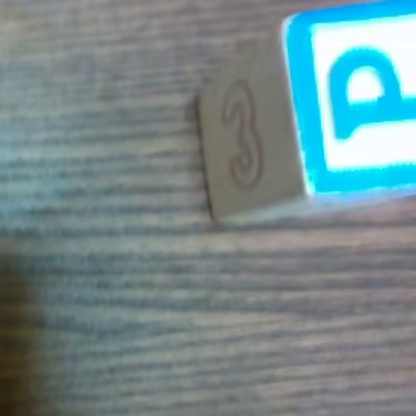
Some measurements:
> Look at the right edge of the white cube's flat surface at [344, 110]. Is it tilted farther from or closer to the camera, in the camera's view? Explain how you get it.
Normal (right, down, forward): [0.38, -0.15, -0.91]
Result: Farther.
